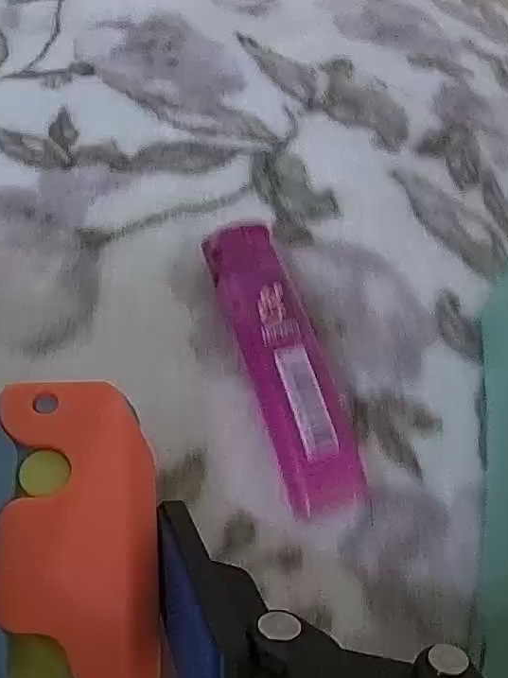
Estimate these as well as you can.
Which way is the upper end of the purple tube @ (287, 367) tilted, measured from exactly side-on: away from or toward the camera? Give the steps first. Ends: upper (227, 226); lower (338, 512)
Axis, lower to upper (right, down, forward): x=-0.34, y=-0.84, z=0.42
Result: away from the camera
